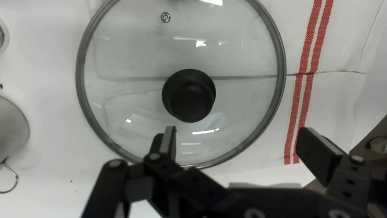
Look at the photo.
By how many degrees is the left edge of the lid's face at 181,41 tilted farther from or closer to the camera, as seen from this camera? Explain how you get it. Normal (right, down, forward): [0.11, 0.36, -0.93]
Result: 3 deg closer to the camera
